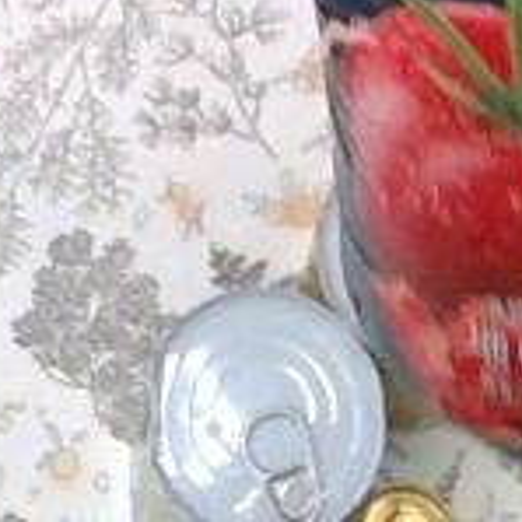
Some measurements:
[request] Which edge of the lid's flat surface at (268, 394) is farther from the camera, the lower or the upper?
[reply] Upper
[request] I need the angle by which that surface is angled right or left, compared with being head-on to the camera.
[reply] Right by 5°
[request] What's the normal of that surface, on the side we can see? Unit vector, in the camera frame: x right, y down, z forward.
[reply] (0.09, -0.34, -0.94)
